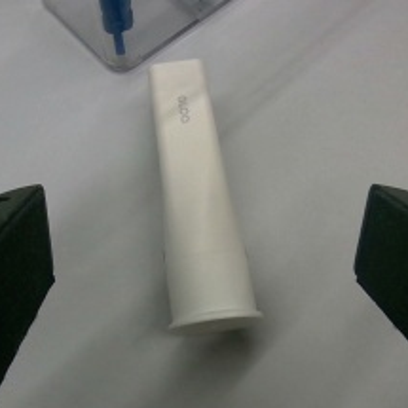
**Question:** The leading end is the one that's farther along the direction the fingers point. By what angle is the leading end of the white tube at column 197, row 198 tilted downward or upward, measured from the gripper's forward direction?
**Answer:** 49° upward

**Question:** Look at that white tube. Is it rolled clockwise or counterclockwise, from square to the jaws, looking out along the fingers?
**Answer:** Counterclockwise

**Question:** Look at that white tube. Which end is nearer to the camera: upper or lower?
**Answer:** The lower end

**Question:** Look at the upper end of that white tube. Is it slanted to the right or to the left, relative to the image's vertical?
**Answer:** To the left

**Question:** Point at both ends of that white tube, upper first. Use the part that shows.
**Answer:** column 176, row 61 and column 217, row 331

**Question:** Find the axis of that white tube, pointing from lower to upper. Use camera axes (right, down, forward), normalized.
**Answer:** (-0.14, -0.89, 0.44)

